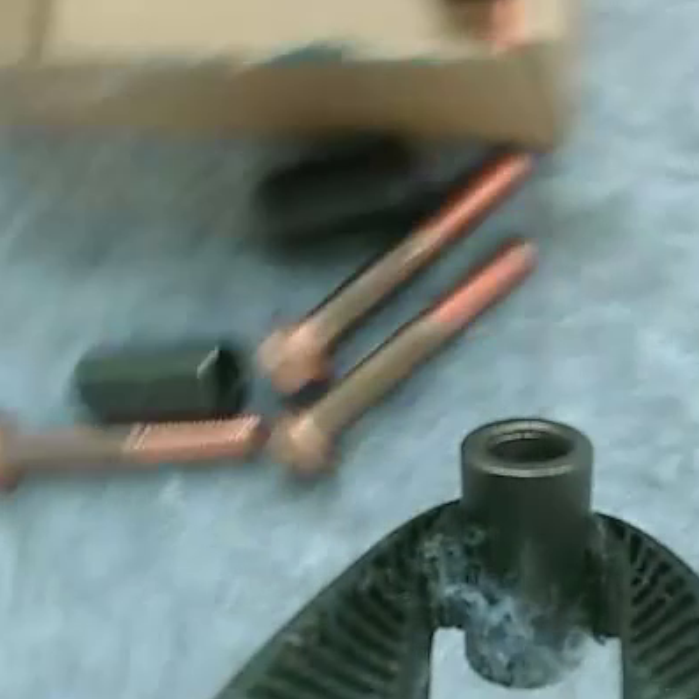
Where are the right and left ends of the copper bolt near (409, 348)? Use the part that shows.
(533, 244) and (277, 459)
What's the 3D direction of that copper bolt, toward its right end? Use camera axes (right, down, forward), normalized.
[0.75, -0.65, -0.14]
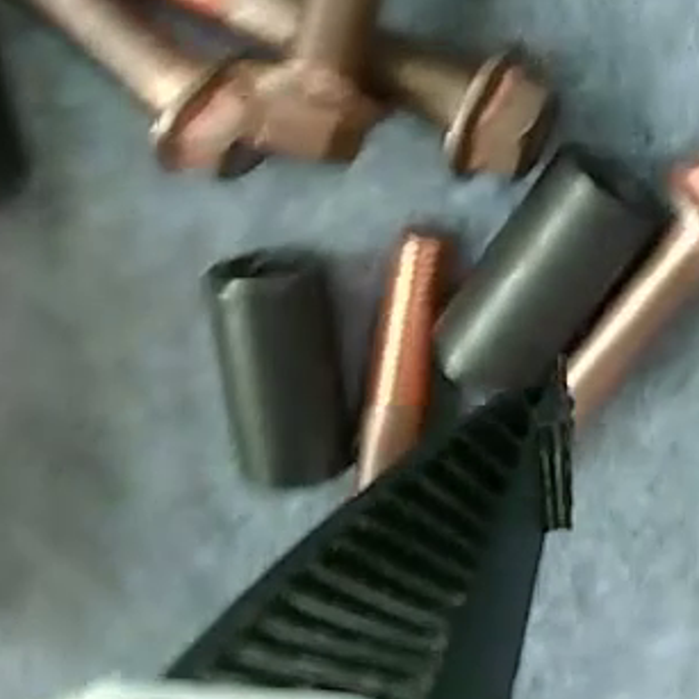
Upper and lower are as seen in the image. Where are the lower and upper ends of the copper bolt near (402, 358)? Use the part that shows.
(378, 490) and (425, 231)
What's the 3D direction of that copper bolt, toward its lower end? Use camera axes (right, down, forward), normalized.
[-0.14, 0.92, 0.37]
